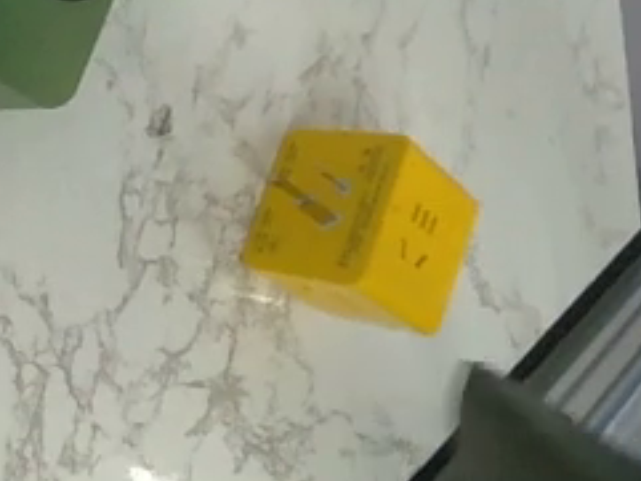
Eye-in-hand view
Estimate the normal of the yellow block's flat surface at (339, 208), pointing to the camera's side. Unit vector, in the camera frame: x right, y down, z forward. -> x=-0.54, y=-0.36, z=-0.76
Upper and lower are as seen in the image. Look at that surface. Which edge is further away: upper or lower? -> The upper edge
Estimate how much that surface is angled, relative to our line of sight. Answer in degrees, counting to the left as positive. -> 35
